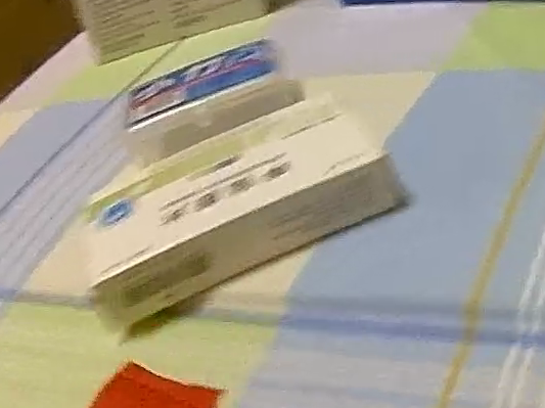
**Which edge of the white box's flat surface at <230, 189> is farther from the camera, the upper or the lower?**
the upper edge

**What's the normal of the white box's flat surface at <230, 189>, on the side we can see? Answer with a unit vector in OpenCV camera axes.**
x=-0.31, y=-0.78, z=-0.55

